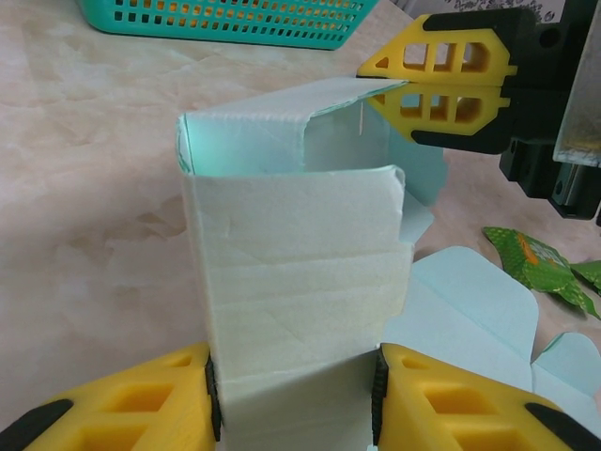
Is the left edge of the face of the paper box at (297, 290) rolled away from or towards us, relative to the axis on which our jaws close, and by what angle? 12 deg towards us
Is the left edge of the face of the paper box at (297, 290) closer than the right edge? Yes
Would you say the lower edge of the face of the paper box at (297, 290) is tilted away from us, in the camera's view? Yes
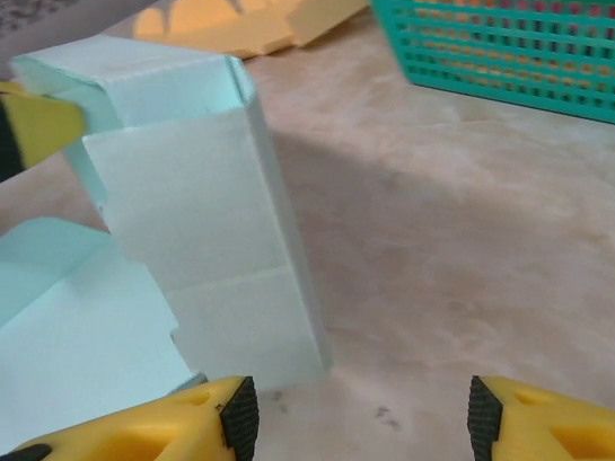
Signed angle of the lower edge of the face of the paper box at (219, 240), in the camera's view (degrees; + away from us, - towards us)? 31
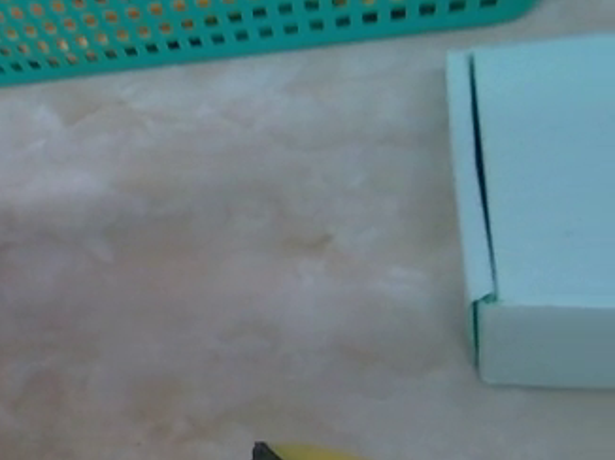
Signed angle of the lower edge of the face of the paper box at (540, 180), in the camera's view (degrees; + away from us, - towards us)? -39
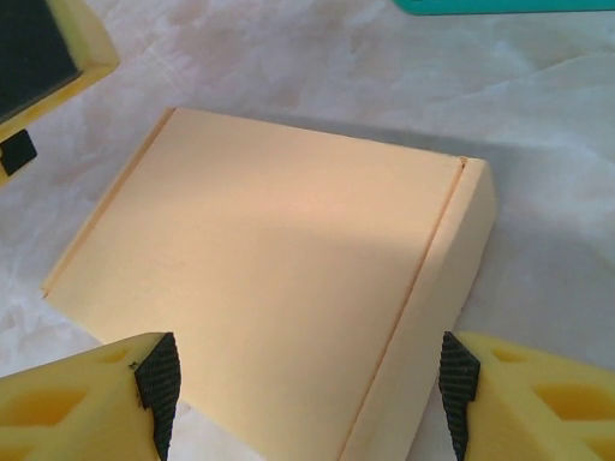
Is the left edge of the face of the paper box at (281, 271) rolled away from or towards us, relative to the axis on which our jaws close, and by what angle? 23 deg away from us
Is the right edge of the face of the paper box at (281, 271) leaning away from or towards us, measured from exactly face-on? Towards us
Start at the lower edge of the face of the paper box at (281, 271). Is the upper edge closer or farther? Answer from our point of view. Farther
